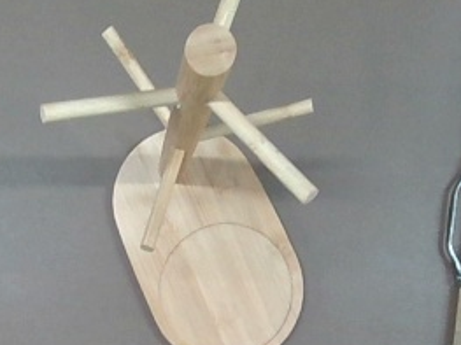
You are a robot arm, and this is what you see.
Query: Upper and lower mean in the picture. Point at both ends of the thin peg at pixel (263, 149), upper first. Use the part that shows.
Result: (214, 99) and (312, 199)
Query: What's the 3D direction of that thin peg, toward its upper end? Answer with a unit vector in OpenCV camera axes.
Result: (-0.65, -0.66, 0.37)
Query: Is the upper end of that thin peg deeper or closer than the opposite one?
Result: Deeper.
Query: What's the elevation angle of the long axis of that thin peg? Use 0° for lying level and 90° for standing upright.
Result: 20°.
